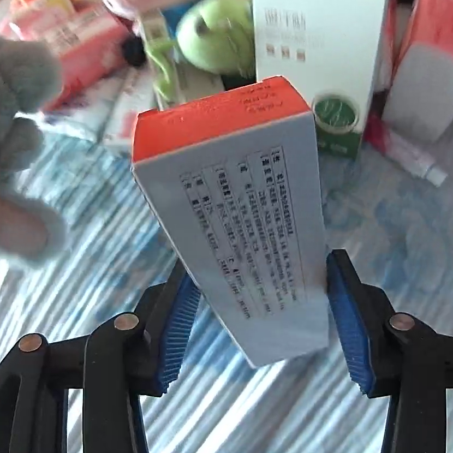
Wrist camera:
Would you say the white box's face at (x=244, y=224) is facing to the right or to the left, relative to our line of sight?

Right.

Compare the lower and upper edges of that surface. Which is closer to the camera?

Upper.

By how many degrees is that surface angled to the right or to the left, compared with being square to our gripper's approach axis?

15 degrees right.

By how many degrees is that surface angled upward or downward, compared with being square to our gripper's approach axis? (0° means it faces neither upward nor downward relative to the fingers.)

20 degrees down.

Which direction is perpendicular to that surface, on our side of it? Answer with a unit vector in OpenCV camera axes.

[0.16, 0.68, -0.72]

